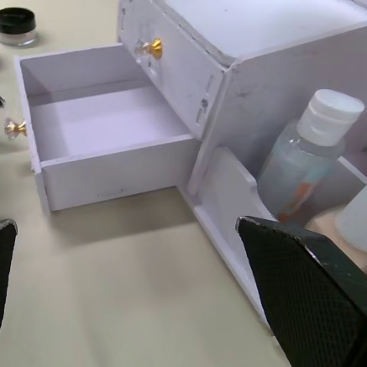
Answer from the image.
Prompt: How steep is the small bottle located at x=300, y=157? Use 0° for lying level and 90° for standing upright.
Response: 84 degrees

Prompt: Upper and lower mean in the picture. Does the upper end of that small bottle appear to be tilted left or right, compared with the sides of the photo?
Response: right

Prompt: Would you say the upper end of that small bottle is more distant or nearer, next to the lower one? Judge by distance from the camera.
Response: nearer

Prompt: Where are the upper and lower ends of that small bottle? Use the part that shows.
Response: x=341, y=93 and x=265, y=213

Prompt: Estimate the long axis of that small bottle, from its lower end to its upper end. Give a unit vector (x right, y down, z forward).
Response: x=0.25, y=-0.74, z=-0.62

